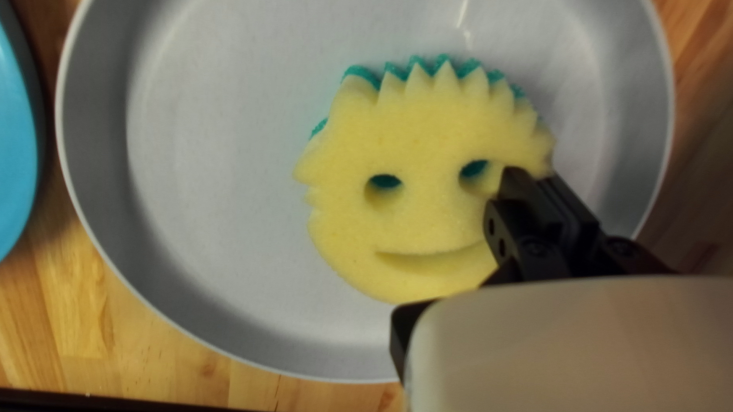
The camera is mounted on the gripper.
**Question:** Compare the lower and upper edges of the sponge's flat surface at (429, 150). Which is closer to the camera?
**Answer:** The upper edge.

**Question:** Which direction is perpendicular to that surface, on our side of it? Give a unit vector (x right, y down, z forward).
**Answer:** (-0.03, 0.46, -0.89)

